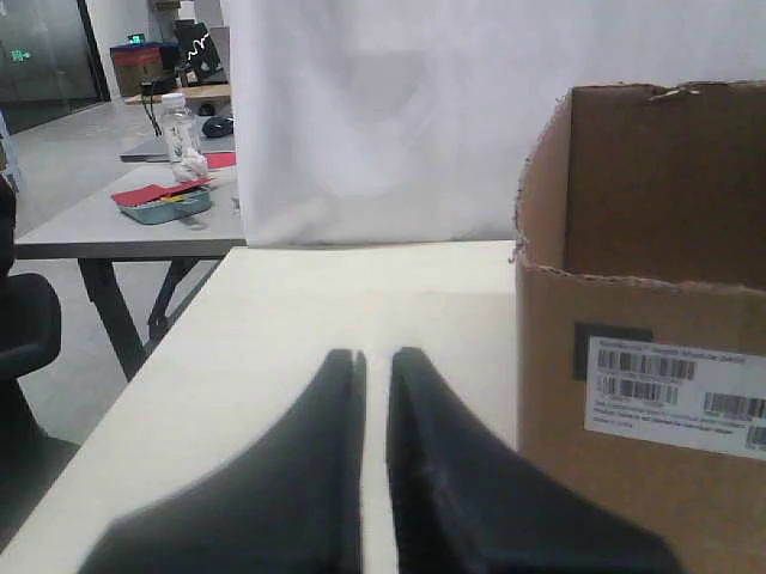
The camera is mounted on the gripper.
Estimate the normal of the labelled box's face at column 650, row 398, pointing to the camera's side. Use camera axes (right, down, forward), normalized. [-0.33, 0.53, -0.79]
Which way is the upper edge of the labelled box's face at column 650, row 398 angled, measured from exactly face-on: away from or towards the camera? towards the camera
